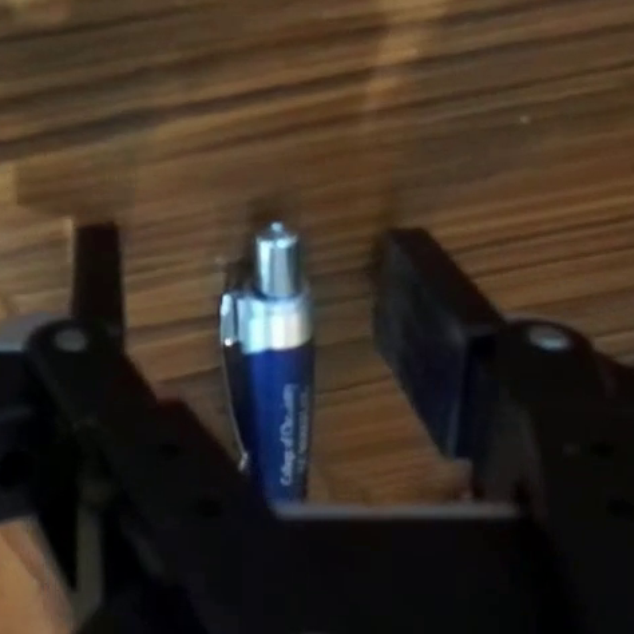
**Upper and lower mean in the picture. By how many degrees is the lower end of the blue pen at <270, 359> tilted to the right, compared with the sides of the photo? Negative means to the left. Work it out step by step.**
Ends: lower <272, 503>; upper <269, 222>
Result: 1

